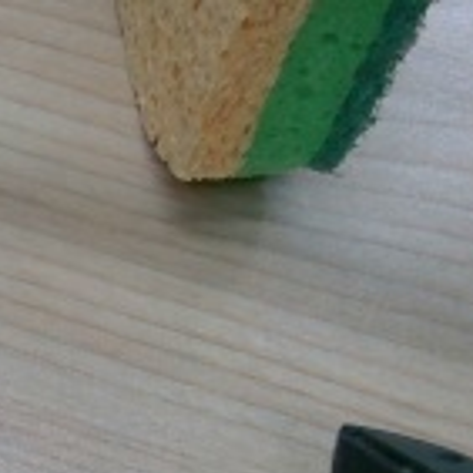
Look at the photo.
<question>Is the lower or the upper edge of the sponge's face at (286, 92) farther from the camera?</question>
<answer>Lower</answer>
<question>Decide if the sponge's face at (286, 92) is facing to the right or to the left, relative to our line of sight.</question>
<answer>Right</answer>
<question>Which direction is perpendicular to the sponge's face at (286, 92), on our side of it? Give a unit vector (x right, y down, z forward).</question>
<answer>(0.27, 0.62, -0.74)</answer>
